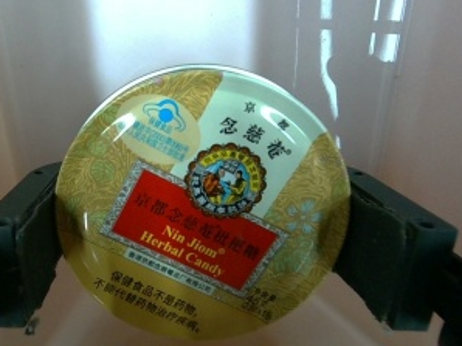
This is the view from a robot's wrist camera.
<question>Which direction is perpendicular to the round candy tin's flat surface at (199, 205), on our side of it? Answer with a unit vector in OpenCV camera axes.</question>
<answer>[0.16, 0.29, -0.94]</answer>
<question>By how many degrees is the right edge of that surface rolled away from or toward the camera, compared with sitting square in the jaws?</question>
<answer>2° toward the camera</answer>
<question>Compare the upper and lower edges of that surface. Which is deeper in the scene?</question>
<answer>The lower edge</answer>
